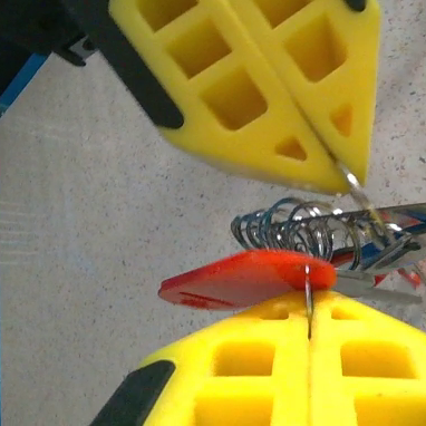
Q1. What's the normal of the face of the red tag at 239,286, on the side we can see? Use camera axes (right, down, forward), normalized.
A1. (-0.12, 0.88, -0.46)

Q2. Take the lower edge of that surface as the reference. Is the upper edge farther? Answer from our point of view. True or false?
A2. false

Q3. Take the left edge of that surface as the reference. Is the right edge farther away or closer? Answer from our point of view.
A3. closer

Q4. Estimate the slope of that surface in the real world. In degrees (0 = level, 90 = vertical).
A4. 72°

